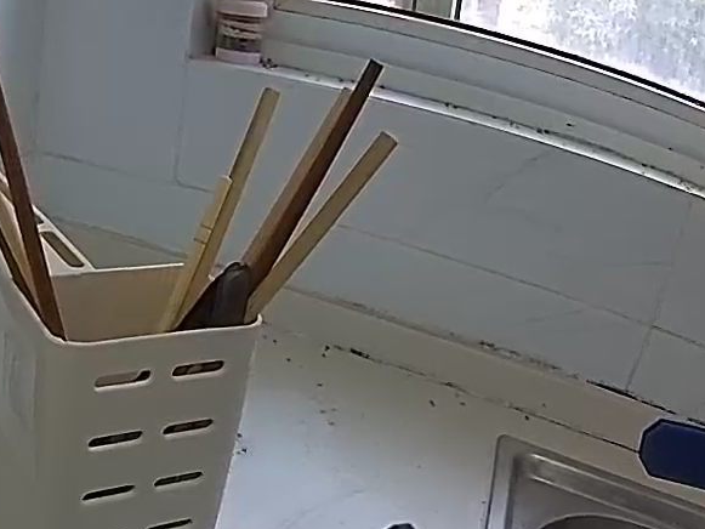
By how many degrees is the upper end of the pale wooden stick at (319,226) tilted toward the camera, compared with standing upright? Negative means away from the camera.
0
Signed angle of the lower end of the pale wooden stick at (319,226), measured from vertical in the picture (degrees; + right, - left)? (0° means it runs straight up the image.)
-39
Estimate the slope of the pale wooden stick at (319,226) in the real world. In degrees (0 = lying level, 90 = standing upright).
63°
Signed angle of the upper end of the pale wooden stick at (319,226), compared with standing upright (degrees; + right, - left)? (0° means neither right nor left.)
27
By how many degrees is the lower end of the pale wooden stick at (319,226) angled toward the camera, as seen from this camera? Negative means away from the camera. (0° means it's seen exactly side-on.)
-15
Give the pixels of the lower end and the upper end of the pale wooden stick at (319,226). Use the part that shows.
(245,315) and (390,136)
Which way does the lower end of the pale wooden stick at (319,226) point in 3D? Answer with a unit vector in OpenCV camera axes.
[-0.64, 0.72, 0.26]
